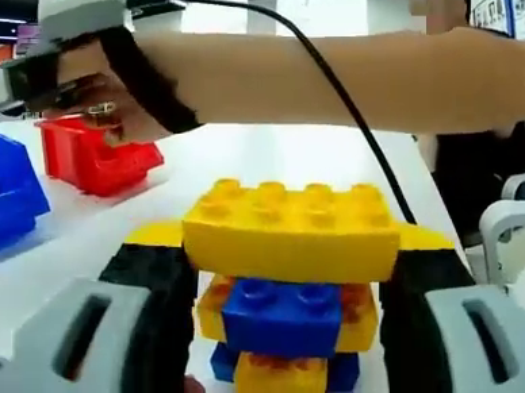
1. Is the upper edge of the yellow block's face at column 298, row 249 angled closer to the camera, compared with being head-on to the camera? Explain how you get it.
Normal (right, down, forward): [-0.16, 0.42, -0.89]
Result: Yes
